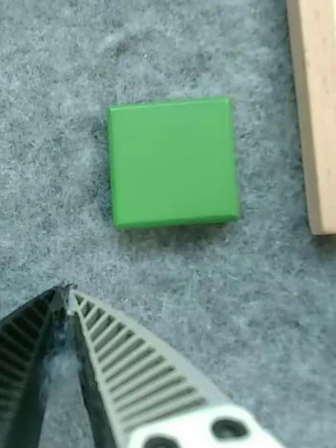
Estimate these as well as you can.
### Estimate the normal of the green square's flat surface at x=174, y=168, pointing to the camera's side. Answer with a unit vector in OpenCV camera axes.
x=0.07, y=-0.08, z=-0.99

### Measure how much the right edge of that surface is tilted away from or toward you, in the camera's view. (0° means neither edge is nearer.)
5 degrees away

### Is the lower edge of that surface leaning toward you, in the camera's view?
Yes

